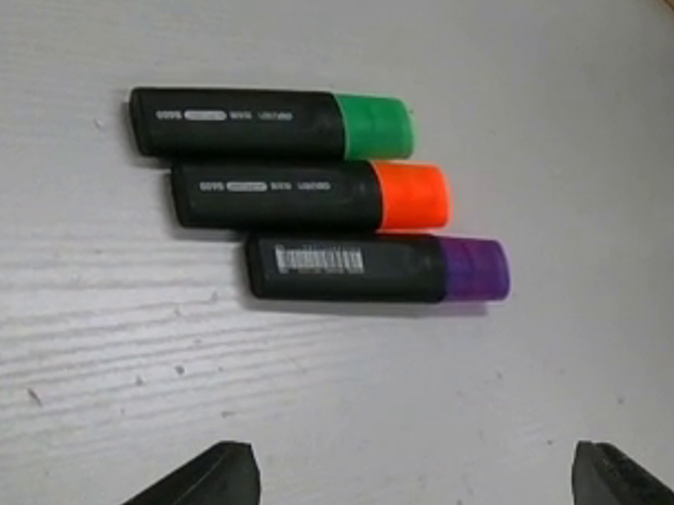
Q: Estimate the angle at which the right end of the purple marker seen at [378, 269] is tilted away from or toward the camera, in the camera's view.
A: Away from the camera by 30 degrees.
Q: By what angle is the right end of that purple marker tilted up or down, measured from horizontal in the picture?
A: 0 degrees.
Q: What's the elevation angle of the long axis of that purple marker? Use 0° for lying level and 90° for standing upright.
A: 4 degrees.
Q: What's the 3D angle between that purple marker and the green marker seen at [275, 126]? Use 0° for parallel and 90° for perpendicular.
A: 5 degrees.
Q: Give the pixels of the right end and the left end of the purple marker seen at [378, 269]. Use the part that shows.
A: [508, 270] and [245, 269]
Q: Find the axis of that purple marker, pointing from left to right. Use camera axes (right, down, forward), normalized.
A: x=0.90, y=0.01, z=0.45
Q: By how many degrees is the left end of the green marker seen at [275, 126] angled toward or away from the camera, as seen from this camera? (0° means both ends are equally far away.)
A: Toward the camera by 25 degrees.
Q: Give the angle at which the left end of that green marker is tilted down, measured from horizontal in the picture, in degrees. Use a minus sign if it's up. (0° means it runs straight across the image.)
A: -1
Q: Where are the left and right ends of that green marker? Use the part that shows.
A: [130, 124] and [412, 127]
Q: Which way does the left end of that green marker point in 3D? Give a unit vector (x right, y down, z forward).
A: x=-0.88, y=0.07, z=-0.47
